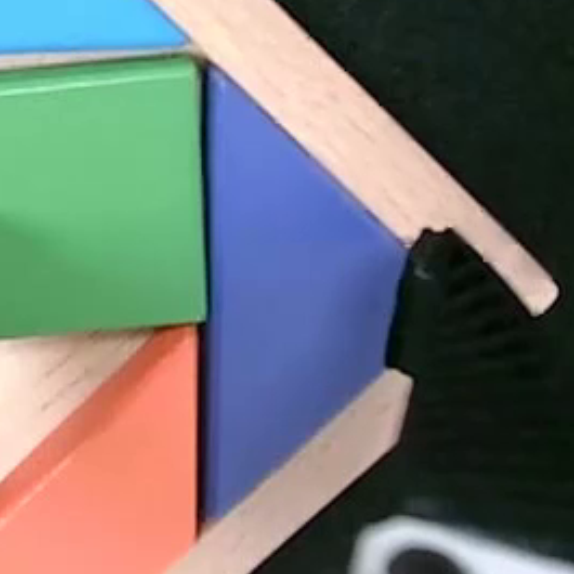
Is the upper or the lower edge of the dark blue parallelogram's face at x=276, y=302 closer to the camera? upper
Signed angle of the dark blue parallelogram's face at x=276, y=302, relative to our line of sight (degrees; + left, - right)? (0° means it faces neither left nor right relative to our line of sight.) -19
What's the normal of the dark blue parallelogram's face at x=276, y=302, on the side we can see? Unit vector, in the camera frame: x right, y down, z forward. x=0.30, y=0.41, z=-0.86
